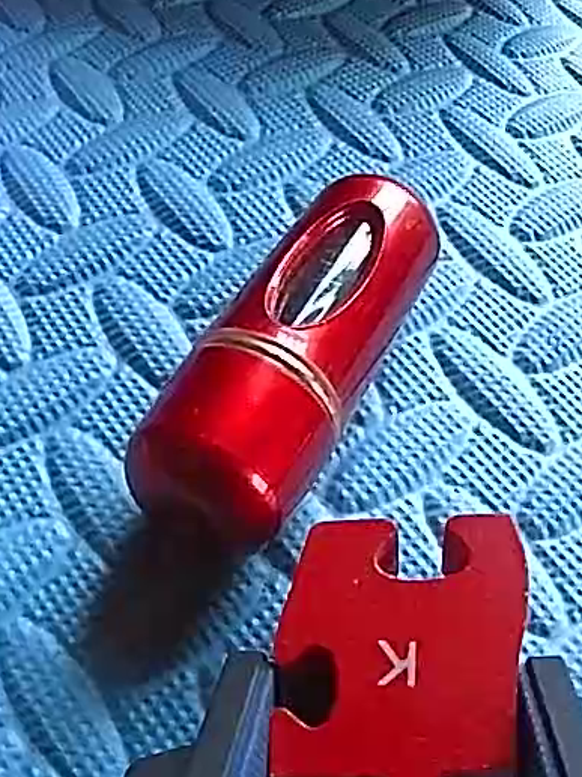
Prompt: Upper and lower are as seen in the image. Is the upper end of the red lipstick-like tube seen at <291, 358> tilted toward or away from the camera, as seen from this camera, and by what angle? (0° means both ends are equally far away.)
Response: away from the camera by 35°

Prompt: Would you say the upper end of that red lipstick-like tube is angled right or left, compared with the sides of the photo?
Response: right

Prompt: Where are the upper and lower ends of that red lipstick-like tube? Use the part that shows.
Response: <398, 182> and <188, 536>

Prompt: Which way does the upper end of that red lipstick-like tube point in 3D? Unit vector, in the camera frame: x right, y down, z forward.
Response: x=0.42, y=-0.73, z=0.53

